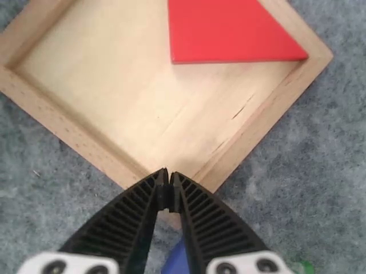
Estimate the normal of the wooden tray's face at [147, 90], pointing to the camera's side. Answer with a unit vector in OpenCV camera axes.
(0.10, 0.11, -0.99)
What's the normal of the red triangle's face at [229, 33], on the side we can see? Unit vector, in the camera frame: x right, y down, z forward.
(0.09, 0.11, -0.99)
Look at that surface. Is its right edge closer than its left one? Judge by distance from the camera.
no
